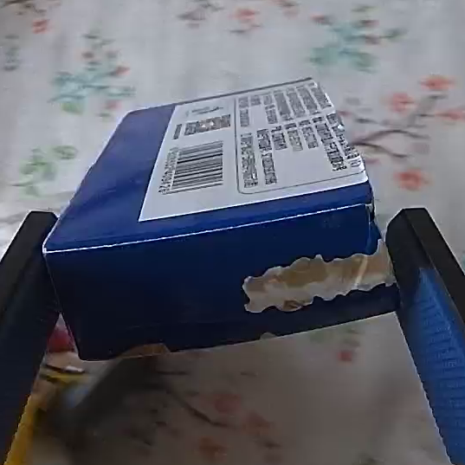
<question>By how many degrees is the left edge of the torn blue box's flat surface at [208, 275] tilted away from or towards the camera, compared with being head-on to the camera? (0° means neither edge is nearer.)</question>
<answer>Away by 3 degrees</answer>
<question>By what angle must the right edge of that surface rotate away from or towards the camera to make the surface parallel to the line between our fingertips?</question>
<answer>Turn it away from the camera by 1 degree</answer>
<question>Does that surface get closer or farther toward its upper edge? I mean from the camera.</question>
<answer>Closer</answer>
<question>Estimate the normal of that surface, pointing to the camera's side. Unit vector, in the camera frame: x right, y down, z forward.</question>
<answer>(0.00, 0.50, -0.86)</answer>
